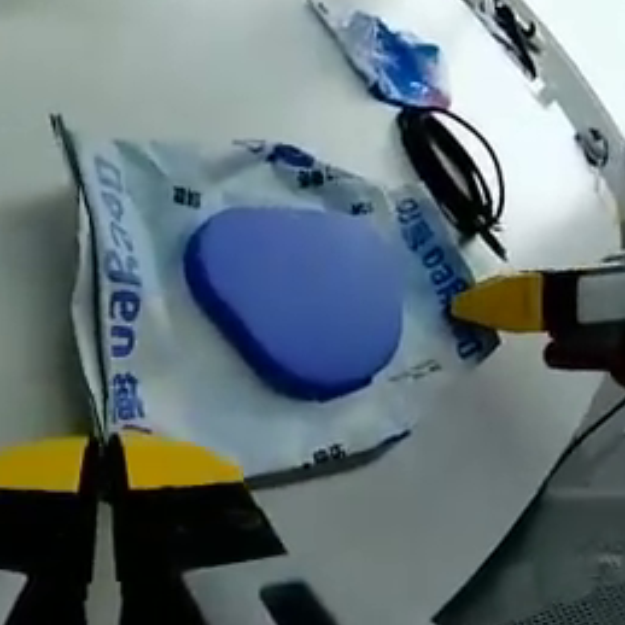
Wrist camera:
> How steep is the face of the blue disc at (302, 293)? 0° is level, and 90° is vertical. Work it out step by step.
Normal (right, down, forward): x=0.65, y=-0.35, z=-0.68
Up: x=0.67, y=-0.38, z=-0.64
Result: 3 deg.
